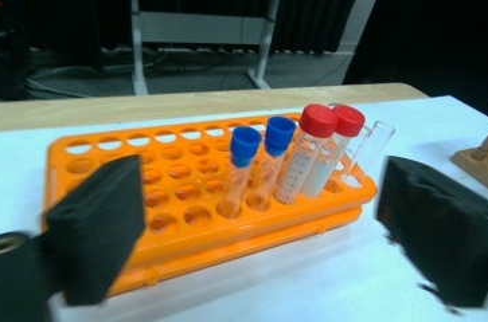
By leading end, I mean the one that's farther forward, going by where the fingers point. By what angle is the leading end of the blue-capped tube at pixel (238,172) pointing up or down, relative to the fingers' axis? 59 degrees down
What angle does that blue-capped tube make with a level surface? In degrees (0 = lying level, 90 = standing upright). 81 degrees
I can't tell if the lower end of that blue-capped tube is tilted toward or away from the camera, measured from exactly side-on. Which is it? away from the camera
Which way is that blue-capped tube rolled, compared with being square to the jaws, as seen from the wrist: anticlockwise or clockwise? clockwise
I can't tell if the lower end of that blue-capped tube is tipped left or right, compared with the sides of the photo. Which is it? left
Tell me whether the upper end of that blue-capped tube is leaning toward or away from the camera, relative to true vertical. toward the camera
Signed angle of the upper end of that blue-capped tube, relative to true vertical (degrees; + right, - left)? 1
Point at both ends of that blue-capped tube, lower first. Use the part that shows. (227,218) and (249,127)
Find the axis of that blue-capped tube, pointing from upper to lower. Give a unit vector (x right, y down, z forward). x=-0.16, y=0.65, z=0.74
